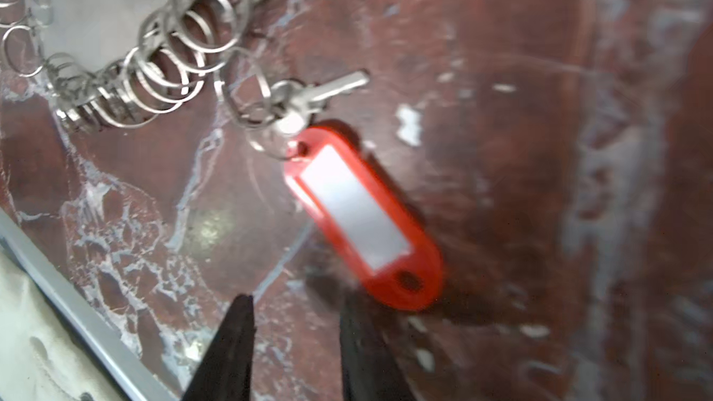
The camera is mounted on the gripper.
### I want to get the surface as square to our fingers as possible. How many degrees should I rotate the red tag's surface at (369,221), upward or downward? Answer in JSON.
{"turn": "down", "degrees": 14}

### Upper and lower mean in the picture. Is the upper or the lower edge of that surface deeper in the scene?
Lower

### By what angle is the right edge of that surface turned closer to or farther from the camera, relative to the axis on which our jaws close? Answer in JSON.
{"direction": "closer", "degrees": 33}

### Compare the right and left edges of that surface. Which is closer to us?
Right

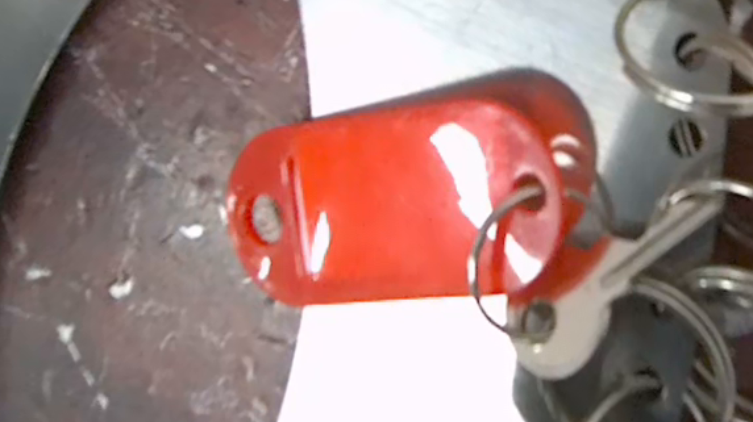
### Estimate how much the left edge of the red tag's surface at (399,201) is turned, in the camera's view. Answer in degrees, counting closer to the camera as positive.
-32

